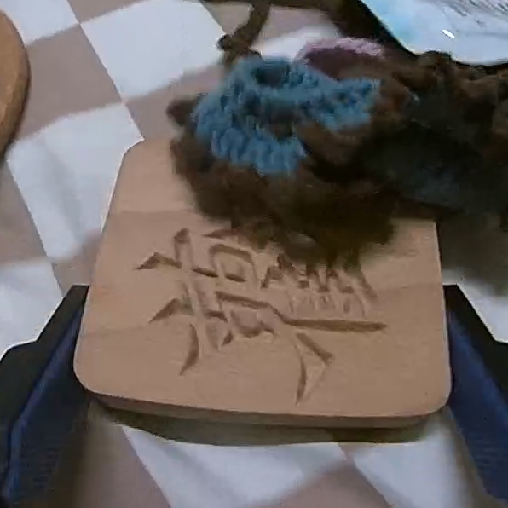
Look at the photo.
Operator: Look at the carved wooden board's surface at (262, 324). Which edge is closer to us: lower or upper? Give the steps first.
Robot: Normal (right, down, forward): (0.02, -0.43, -0.90)
Result: the lower edge
